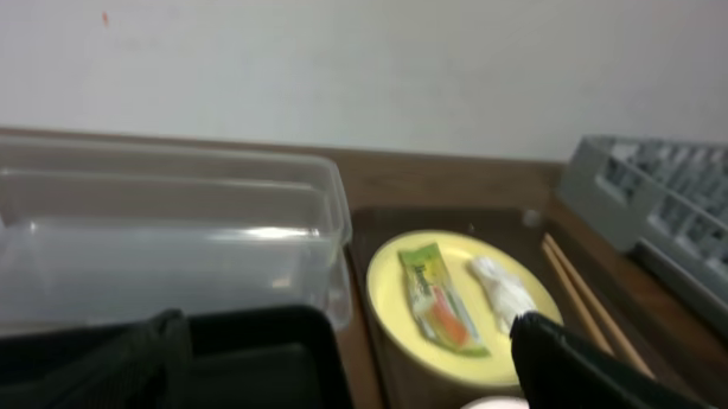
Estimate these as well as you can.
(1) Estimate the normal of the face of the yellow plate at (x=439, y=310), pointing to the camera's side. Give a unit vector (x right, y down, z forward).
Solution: x=0.15, y=-0.78, z=-0.61
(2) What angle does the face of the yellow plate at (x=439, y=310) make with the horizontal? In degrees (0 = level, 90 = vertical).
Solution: 5 deg
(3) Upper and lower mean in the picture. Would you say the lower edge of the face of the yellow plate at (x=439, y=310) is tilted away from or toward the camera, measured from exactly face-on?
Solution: toward
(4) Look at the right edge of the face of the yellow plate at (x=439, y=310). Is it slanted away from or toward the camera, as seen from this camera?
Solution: away
